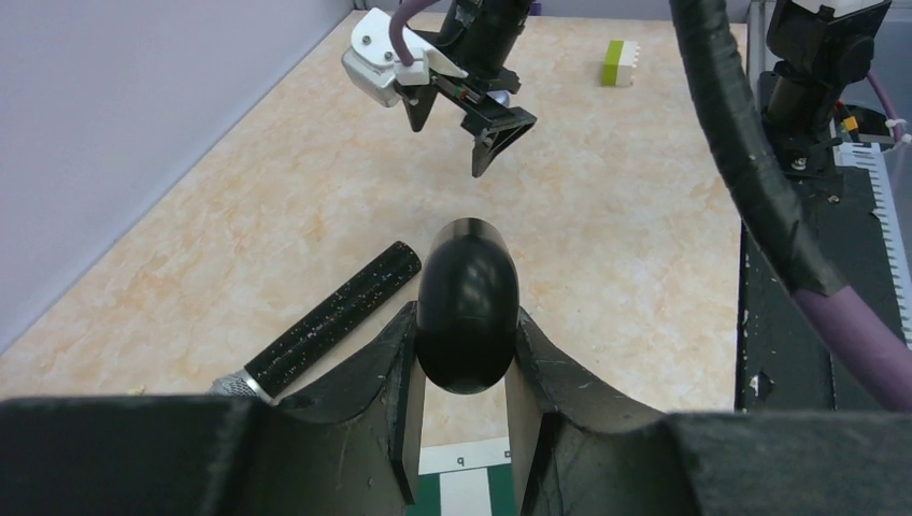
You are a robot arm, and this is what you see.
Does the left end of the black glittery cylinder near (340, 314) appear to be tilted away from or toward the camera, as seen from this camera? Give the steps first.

Ends: left (259, 385); right (413, 251)
Axis, right to left (right, down, forward): [-0.67, 0.62, -0.41]
Result: Toward.

